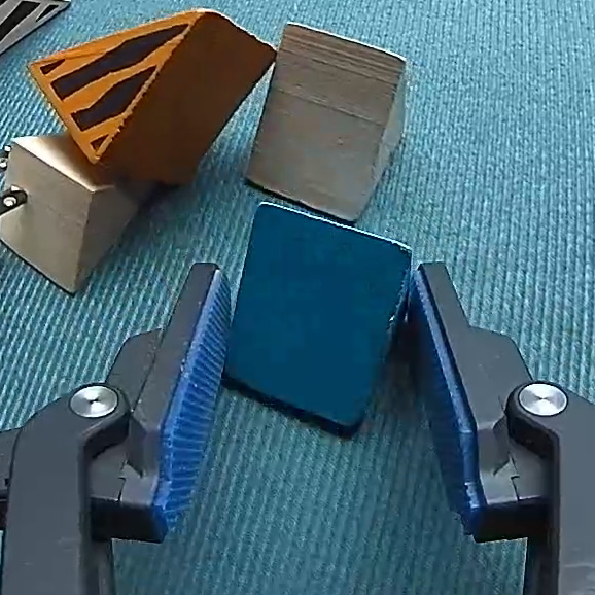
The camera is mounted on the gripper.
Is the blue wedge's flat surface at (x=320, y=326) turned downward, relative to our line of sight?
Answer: Yes.
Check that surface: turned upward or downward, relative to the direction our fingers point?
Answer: Up.
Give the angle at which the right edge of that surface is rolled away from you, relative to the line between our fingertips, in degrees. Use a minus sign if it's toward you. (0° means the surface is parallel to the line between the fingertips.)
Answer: -18
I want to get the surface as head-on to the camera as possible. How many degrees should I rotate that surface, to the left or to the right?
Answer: Turn it 19° right.
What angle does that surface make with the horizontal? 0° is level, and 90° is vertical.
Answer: 40°.
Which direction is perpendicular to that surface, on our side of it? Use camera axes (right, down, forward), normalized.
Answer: (-0.35, 0.28, -0.89)
